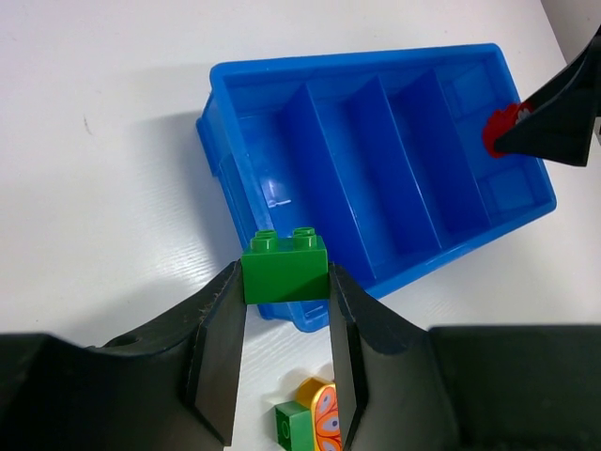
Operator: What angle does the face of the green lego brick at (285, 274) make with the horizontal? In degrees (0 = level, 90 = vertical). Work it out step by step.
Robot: Normal (right, down, forward): x=0.03, y=0.13, z=-0.99
Up: x=0.42, y=-0.18, z=-0.89
Result: 30°
